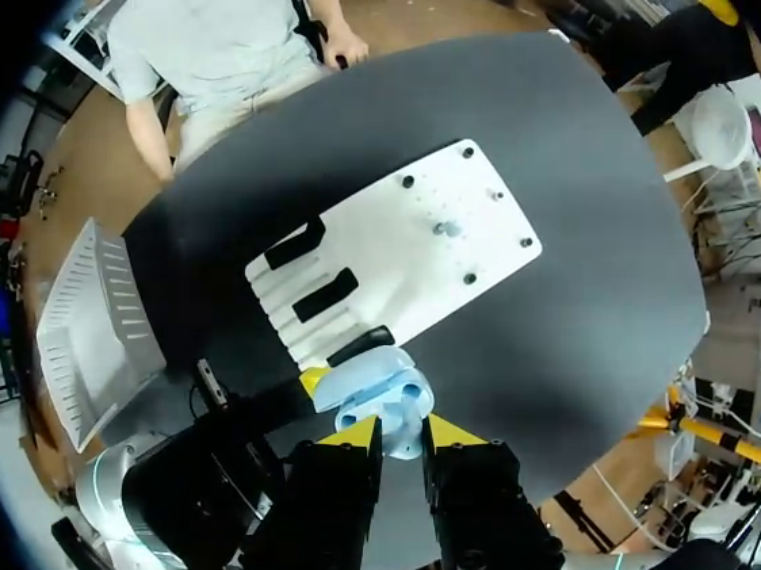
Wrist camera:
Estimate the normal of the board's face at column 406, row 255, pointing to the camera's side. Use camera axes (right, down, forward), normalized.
[-0.01, -0.05, -1.00]
